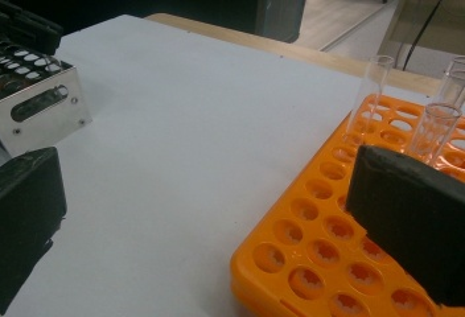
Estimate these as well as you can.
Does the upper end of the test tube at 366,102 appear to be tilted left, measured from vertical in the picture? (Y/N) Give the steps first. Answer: Ends: upper 382,56; lower 351,144
Result: N
